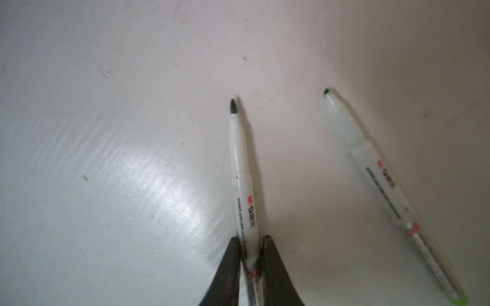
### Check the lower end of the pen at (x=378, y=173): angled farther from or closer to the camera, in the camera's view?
Farther

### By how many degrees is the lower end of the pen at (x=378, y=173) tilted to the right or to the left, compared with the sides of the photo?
Right by 33°

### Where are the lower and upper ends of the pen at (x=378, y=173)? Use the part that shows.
(x=462, y=305) and (x=324, y=90)

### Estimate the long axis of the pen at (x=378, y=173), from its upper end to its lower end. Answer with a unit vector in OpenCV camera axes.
x=0.60, y=0.80, z=0.08

